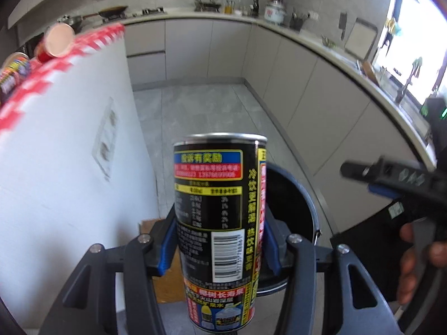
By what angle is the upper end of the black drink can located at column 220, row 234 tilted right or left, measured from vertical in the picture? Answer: right by 3°
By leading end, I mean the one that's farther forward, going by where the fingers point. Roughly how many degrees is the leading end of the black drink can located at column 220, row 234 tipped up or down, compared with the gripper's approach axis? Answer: up by 73°
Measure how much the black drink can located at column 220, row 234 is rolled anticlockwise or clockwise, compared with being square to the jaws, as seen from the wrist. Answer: clockwise by 2°
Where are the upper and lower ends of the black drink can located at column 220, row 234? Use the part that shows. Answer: column 224, row 133 and column 214, row 332
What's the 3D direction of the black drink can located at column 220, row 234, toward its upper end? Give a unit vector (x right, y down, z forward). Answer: (0.04, -1.00, 0.00)
